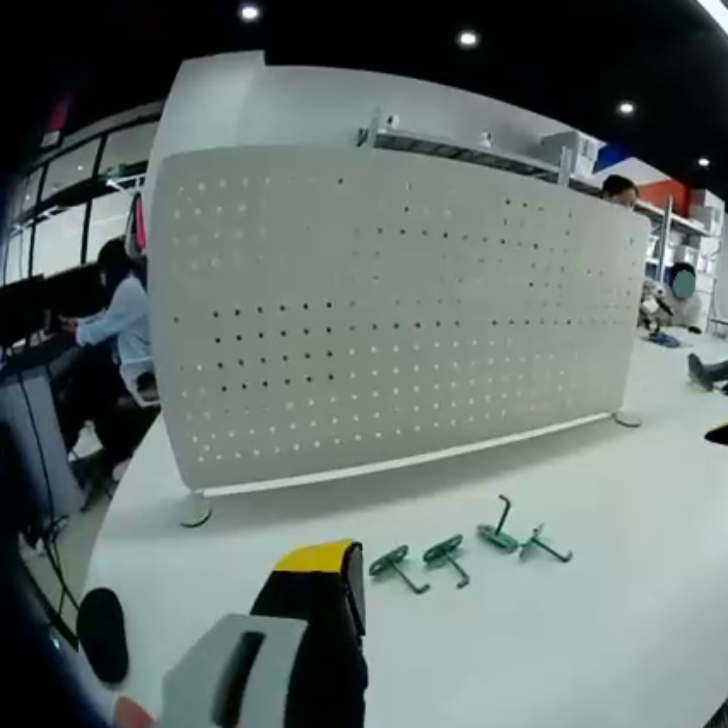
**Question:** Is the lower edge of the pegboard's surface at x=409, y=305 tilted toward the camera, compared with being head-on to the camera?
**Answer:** No

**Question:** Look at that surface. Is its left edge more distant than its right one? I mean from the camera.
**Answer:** No

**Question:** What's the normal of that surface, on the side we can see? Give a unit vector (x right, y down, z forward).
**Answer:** x=0.19, y=0.27, z=-0.94

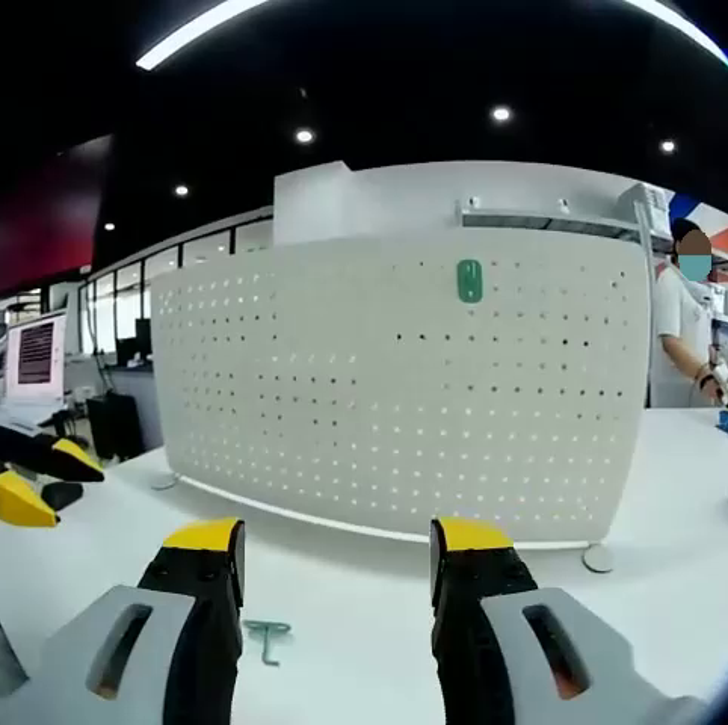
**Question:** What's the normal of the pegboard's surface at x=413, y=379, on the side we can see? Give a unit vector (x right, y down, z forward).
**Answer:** x=-0.30, y=0.12, z=-0.95

